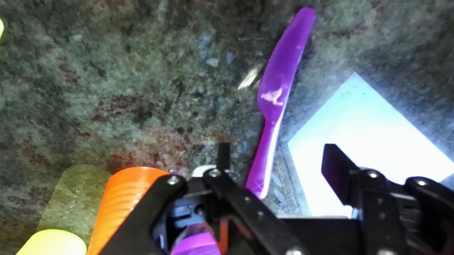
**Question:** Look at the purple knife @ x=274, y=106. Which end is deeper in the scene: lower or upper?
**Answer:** The lower end.

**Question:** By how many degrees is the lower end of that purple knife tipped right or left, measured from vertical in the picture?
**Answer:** Left by 12 deg.

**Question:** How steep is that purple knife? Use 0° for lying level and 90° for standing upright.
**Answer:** 0 deg.

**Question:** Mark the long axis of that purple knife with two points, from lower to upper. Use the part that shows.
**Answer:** x=255, y=197 and x=295, y=5

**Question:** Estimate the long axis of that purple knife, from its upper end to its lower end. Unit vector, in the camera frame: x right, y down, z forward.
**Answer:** (-0.07, 0.81, 0.58)

